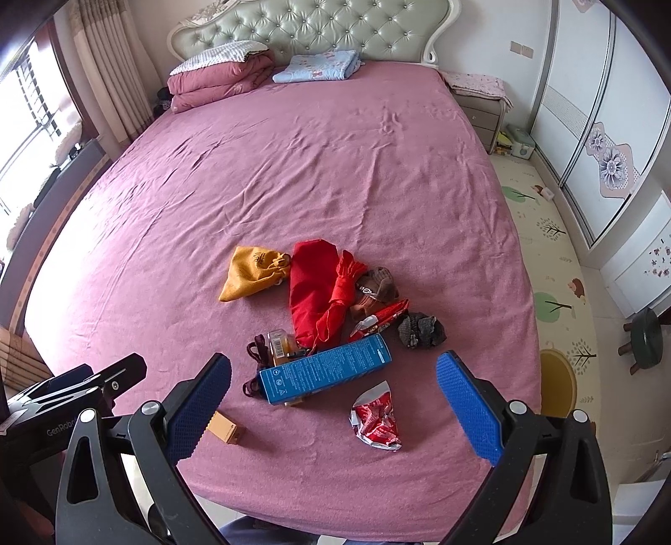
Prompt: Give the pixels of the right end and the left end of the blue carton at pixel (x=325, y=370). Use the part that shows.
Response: (x=387, y=347) and (x=262, y=390)

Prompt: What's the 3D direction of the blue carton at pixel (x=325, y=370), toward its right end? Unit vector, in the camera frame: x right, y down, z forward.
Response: (0.92, -0.26, 0.28)

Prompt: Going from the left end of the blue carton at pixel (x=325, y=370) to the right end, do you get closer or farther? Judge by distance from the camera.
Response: Farther

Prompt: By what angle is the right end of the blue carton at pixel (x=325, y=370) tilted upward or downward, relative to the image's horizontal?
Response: 19 deg up

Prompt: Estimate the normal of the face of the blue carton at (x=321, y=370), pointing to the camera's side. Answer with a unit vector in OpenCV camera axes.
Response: (0.11, -0.54, -0.84)

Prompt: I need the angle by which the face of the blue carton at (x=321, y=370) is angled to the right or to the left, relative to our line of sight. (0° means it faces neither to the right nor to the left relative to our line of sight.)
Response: 3 deg right

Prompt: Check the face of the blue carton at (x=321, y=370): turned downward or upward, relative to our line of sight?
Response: Up

